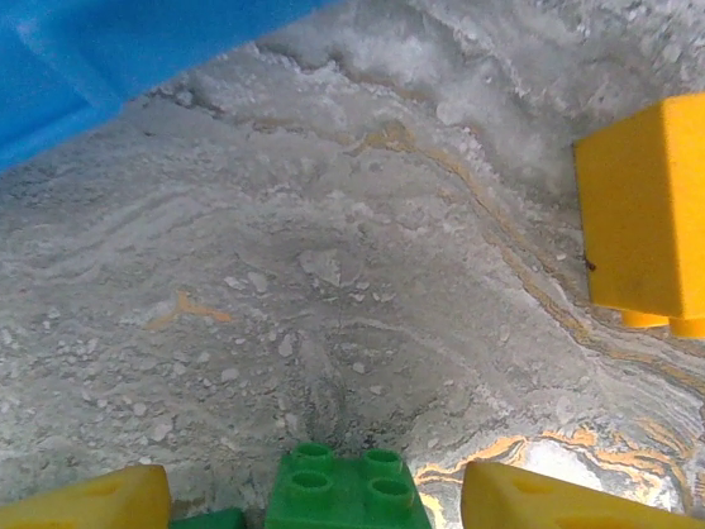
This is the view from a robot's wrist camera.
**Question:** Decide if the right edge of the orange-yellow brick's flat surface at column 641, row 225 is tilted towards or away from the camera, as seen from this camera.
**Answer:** Towards the camera.

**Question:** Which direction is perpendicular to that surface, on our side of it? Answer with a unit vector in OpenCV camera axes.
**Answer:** [-0.99, 0.16, -0.07]

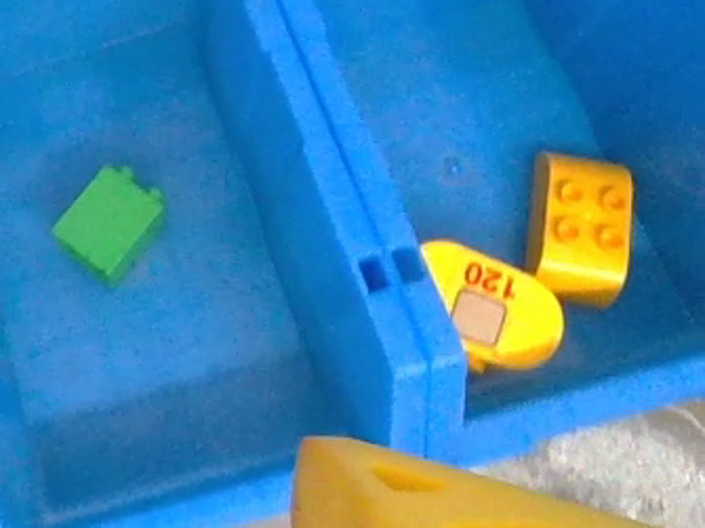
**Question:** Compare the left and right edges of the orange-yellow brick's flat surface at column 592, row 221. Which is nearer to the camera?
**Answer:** The left edge.

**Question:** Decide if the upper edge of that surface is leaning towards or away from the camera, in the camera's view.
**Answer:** Away from the camera.

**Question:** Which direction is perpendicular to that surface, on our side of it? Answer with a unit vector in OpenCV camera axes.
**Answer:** [0.16, -0.28, -0.95]

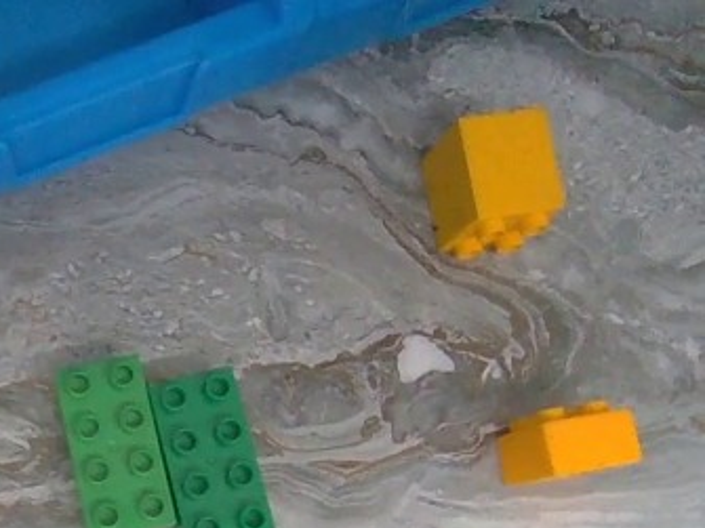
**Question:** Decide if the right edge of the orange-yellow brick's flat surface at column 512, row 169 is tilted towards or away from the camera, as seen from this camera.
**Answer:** Away from the camera.

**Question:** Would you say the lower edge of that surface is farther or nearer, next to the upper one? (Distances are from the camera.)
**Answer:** Nearer.

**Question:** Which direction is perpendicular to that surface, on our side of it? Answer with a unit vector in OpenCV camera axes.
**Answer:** [0.28, -0.35, -0.89]

